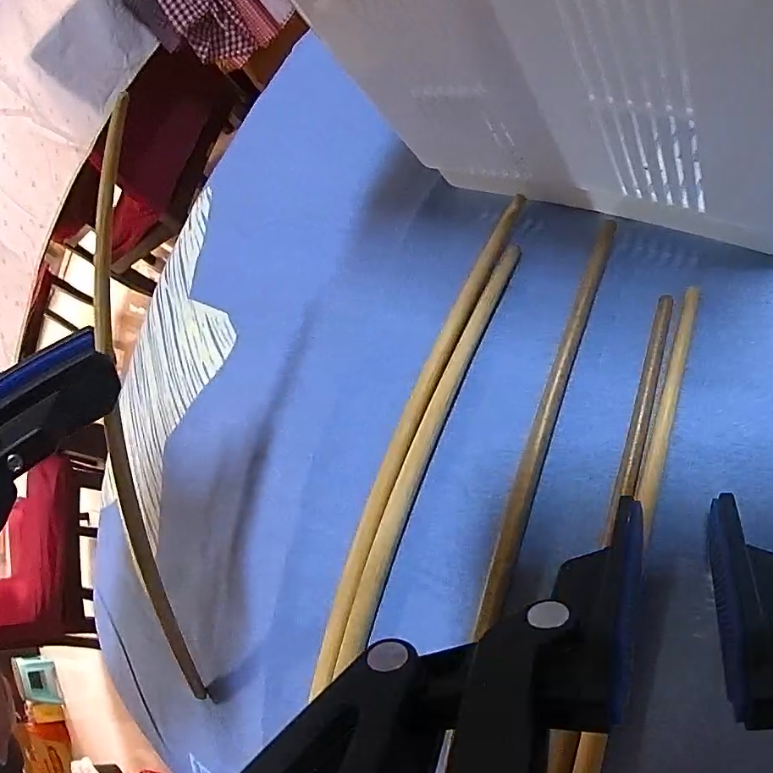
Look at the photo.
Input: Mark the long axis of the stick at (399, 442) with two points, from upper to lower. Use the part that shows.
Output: (523, 197) and (317, 700)
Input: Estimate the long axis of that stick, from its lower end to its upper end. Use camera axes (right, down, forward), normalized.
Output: [0.43, -0.90, -0.04]
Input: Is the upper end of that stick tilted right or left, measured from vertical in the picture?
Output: right
